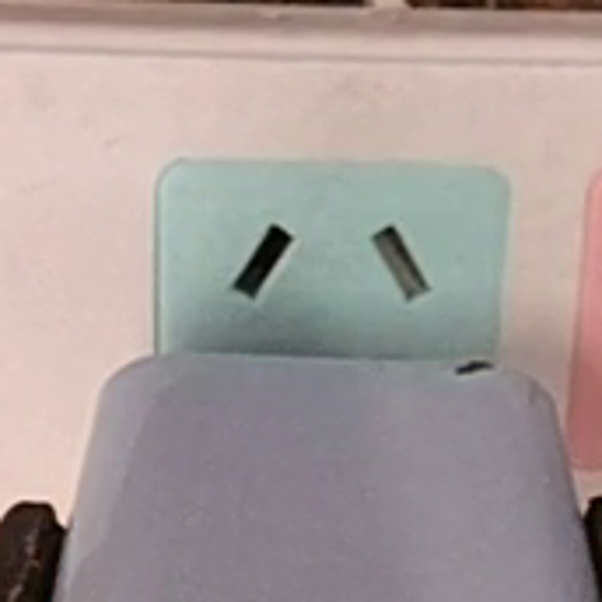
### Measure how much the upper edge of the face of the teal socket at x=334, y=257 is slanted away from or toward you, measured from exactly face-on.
toward me by 17°

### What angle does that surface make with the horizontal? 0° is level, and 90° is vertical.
0°

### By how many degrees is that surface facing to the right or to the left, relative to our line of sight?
to the right by 5°

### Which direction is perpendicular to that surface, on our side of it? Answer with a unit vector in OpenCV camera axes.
x=0.05, y=0.33, z=-0.94

